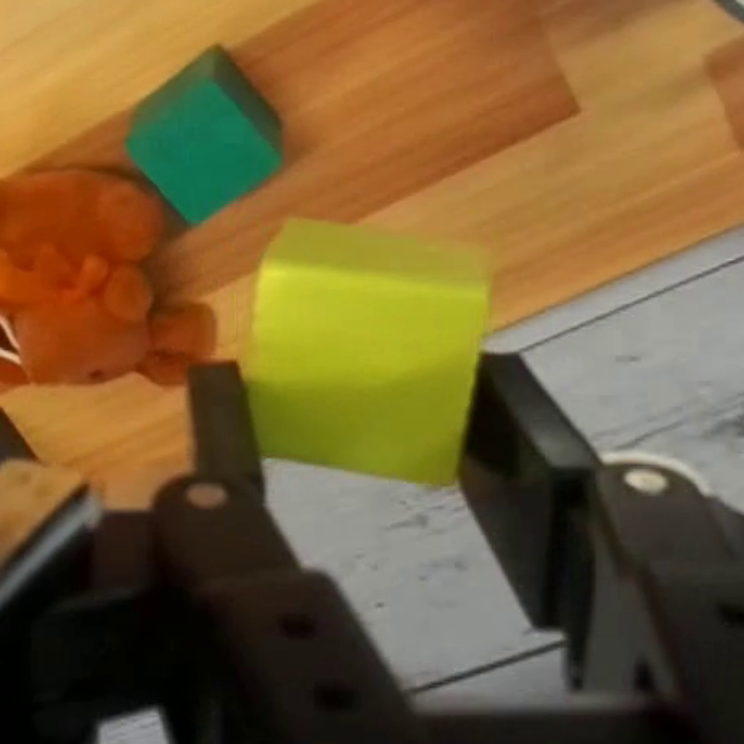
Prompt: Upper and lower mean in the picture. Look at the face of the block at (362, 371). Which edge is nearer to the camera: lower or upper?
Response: upper

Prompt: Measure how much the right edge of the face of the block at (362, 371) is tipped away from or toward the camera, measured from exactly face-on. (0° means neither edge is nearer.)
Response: toward by 5°

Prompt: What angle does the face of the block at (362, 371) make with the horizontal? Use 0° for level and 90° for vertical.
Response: 15°

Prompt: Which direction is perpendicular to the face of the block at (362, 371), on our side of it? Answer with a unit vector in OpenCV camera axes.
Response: [-0.07, 0.29, -0.96]

